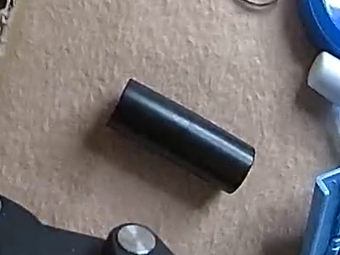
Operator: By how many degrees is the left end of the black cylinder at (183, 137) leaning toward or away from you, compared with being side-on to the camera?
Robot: 13° toward
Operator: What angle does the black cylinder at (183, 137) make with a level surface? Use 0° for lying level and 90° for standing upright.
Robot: 2°
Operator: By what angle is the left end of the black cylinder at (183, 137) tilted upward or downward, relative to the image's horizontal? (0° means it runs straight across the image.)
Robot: 29° up
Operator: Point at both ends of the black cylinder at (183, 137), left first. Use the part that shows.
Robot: (117, 101) and (247, 173)
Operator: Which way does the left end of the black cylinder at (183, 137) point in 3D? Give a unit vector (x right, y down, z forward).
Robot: (-0.86, -0.47, -0.18)
